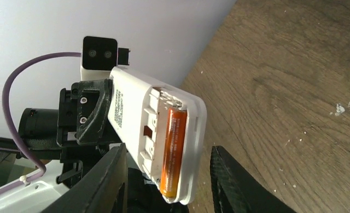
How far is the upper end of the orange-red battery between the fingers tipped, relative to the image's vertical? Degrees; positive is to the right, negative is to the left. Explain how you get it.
Ends: upper <179, 108>; lower <167, 196>
Result: 8
